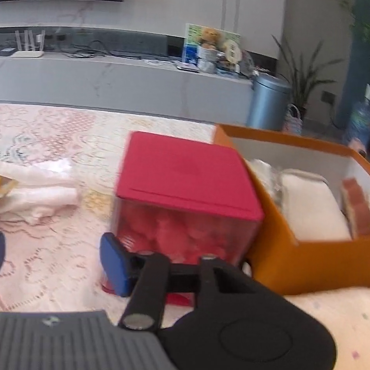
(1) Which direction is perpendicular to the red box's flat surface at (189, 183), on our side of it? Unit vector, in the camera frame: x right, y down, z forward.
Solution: x=0.22, y=-0.81, z=-0.54
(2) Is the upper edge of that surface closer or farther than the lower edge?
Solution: farther
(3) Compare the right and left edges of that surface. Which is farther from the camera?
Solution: right
